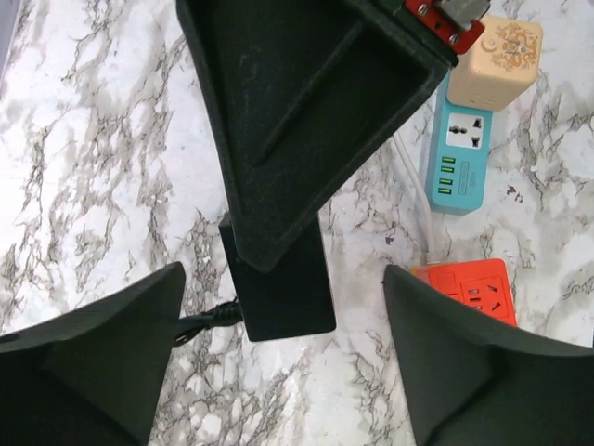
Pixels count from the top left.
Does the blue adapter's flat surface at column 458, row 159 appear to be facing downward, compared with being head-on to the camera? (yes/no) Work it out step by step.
Normal (right, down, forward): x=-0.10, y=-0.13, z=-0.99
Result: No.
